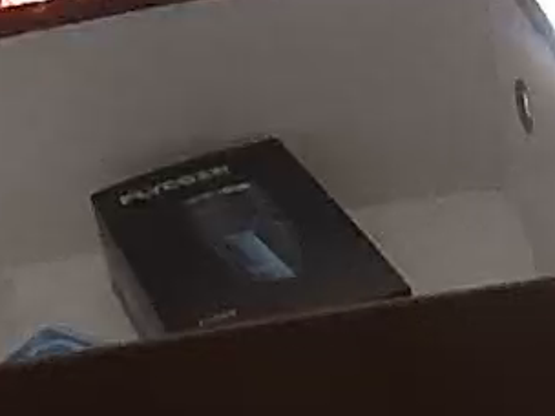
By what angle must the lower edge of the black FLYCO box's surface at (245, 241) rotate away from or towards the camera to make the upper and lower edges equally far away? Turn it 58° away from the camera
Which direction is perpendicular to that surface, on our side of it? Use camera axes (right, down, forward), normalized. [-0.13, -0.86, -0.50]
